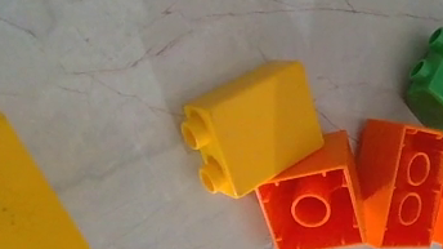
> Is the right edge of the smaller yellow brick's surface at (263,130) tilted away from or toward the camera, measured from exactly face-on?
away
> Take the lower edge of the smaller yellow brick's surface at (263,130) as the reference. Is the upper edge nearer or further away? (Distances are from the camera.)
nearer
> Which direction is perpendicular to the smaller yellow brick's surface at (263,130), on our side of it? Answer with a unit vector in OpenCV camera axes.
x=0.49, y=0.10, z=-0.87
